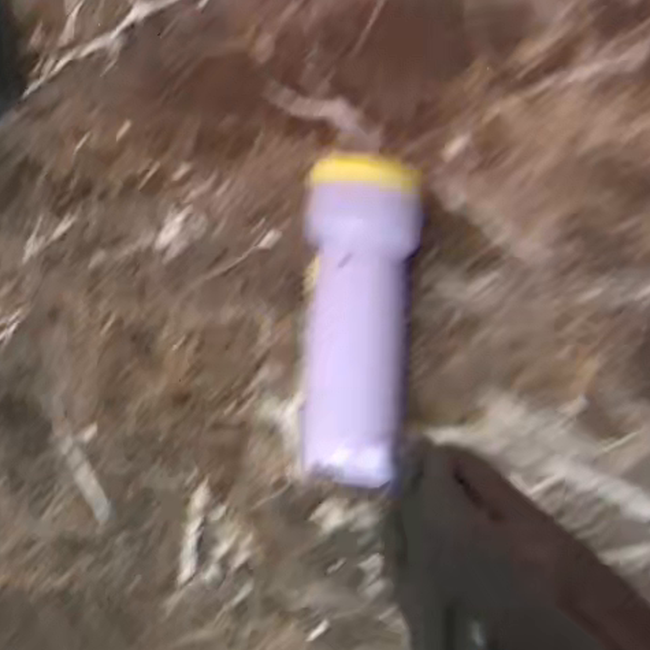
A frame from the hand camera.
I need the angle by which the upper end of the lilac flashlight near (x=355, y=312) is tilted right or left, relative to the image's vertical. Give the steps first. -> Ends: upper (x=364, y=155); lower (x=346, y=483)
Result: 3 degrees right
